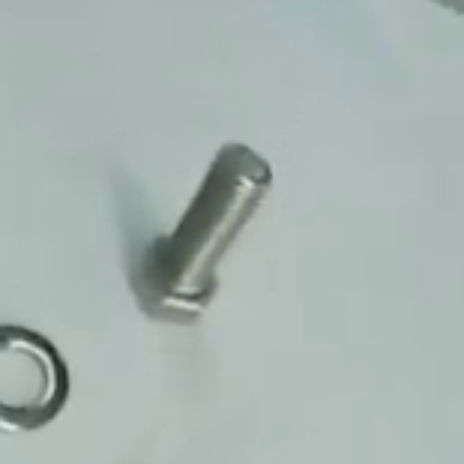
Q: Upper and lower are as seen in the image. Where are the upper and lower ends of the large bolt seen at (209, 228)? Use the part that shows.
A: (249, 148) and (165, 307)
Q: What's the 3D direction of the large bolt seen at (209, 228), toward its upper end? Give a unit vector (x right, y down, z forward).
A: (0.43, -0.67, -0.60)
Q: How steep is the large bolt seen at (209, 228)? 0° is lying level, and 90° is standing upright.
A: 86 degrees
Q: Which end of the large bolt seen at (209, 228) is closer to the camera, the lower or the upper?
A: The upper end
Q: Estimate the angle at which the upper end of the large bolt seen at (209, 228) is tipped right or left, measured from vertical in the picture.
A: Right by 28 degrees
